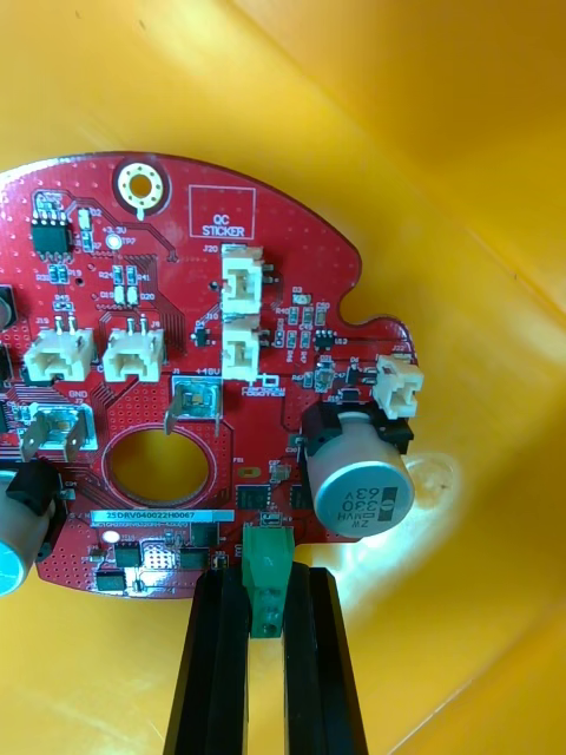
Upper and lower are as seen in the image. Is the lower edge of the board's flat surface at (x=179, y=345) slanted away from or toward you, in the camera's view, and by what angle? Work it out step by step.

Normal (right, down, forward): (0.10, 0.44, -0.89)
Result: Away by 22 deg

